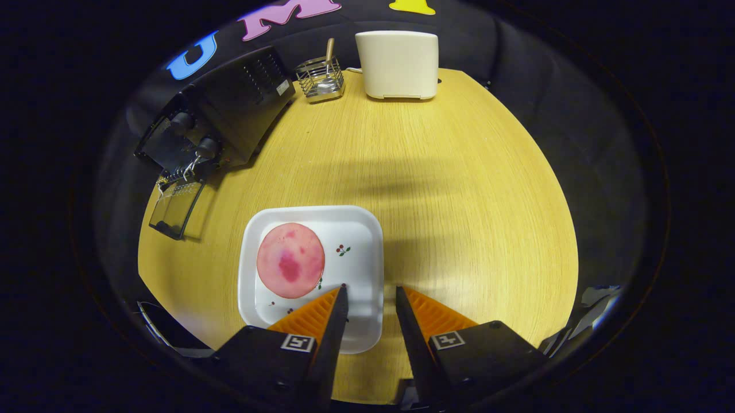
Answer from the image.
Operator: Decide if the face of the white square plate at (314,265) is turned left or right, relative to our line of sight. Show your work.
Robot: Normal (right, down, forward): (-0.11, -0.41, -0.90)
Result: Left.
